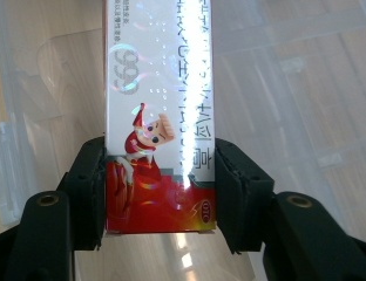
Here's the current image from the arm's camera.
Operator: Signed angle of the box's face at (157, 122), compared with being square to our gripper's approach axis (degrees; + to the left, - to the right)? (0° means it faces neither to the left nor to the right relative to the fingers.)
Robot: 0
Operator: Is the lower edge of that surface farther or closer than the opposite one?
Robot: closer
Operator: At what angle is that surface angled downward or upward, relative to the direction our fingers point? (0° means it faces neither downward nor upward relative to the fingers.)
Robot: upward by 21 degrees
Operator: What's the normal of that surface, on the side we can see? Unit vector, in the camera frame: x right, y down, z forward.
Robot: [0.19, -0.07, -0.98]
